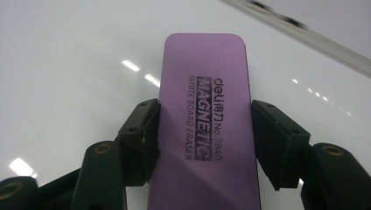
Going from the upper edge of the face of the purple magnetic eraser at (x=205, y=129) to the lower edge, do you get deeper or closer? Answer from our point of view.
Closer.
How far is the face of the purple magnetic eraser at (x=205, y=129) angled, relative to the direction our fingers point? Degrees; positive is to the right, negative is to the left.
-4
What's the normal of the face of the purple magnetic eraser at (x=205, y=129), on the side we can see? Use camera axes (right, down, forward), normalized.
x=-0.04, y=-0.36, z=-0.93
